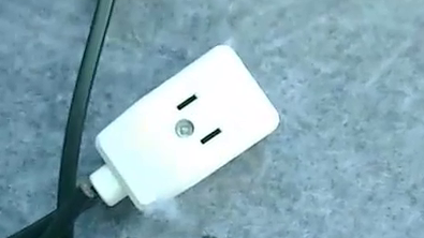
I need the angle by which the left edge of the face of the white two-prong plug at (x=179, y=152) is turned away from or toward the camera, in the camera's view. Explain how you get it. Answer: Normal (right, down, forward): x=0.06, y=-0.15, z=-0.99
Result: 0°
